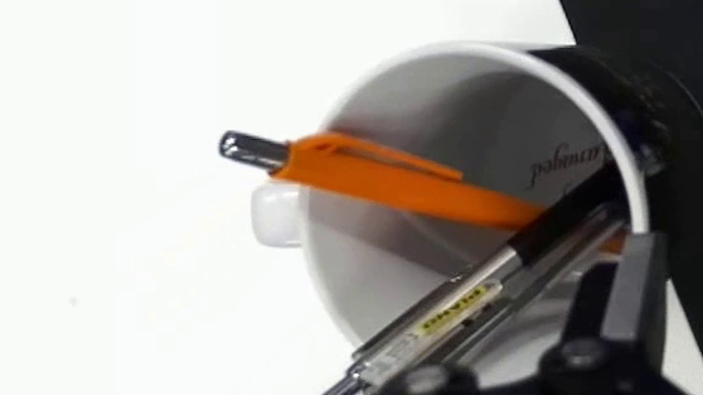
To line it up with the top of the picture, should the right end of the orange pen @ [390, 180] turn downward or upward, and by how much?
turn it up by 14°
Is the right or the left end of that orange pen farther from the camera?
right
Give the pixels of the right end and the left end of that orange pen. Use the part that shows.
[539, 218] and [221, 137]
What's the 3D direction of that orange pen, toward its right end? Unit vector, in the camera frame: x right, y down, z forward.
x=0.87, y=0.23, z=0.44
